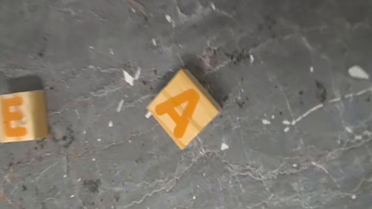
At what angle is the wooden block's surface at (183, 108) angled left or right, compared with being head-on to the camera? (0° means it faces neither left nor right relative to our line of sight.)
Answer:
left by 17°
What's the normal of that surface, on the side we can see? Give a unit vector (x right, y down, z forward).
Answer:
(-0.28, 0.08, -0.96)
